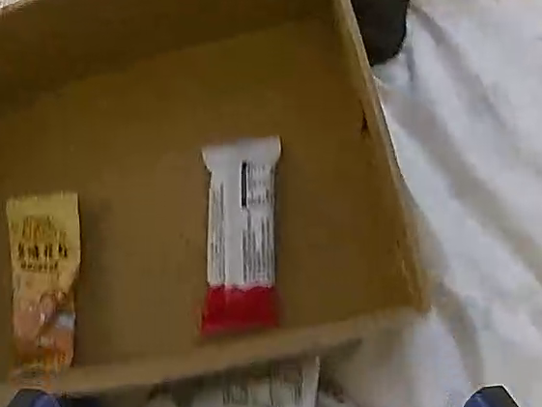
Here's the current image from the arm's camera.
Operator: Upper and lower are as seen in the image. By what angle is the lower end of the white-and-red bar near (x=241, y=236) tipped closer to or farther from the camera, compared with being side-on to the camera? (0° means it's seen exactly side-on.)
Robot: closer by 3°
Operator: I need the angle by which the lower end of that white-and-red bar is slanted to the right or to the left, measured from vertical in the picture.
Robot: 0°
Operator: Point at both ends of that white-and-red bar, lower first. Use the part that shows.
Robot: (x=240, y=337) and (x=242, y=135)
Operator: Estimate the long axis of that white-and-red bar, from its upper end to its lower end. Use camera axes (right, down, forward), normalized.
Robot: [0.00, 0.99, -0.12]
